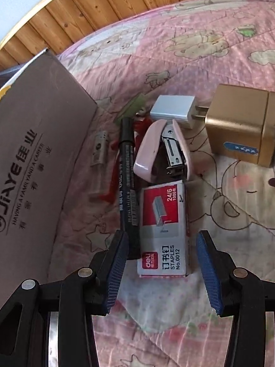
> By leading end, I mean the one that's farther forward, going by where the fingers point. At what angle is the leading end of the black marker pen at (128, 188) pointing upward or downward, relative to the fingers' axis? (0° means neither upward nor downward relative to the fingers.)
50 degrees up
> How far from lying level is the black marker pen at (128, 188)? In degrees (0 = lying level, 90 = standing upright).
3 degrees
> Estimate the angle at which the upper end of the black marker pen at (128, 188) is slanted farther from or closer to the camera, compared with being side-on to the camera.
28 degrees farther
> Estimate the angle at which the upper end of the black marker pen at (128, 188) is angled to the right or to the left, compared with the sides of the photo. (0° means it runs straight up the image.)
4 degrees left
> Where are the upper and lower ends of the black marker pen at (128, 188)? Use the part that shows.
(124, 117) and (134, 259)
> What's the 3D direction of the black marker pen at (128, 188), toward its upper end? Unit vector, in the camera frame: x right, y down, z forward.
[-0.08, -0.90, 0.43]
